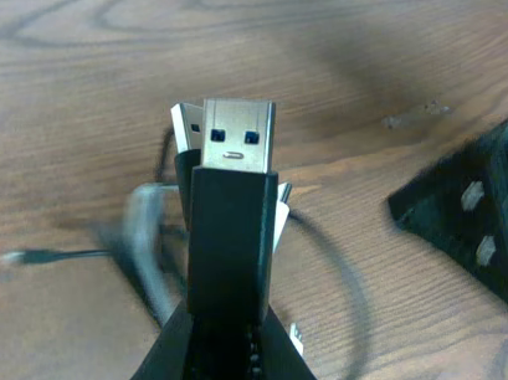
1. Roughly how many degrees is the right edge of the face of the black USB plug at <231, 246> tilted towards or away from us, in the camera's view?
Towards by 6°
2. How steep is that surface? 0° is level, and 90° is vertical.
27°
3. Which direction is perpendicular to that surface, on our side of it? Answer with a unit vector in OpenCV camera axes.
x=-0.05, y=0.02, z=-1.00
